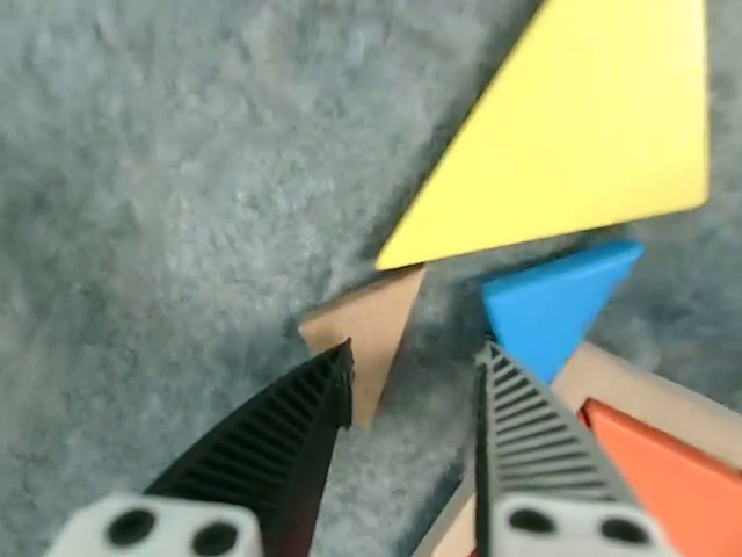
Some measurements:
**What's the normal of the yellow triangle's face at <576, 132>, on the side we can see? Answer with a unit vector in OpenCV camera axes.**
[-0.08, 0.35, -0.93]

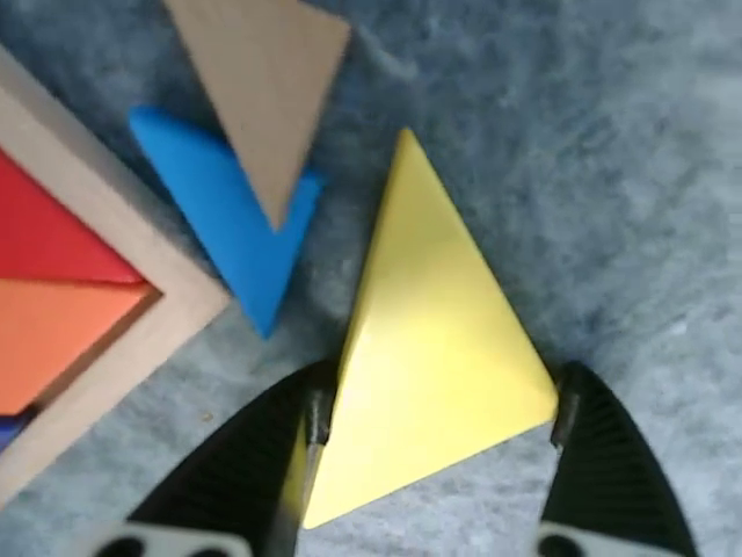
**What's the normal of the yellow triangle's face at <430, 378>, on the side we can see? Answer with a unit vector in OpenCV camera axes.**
[0.00, 0.45, -0.90]

